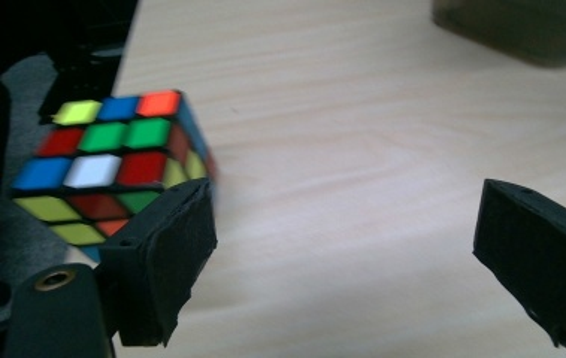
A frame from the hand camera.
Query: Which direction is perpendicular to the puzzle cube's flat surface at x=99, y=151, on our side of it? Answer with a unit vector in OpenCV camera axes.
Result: x=-0.14, y=-0.60, z=-0.79
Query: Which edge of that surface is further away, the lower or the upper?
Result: Upper.
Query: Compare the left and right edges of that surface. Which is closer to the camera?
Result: Right.
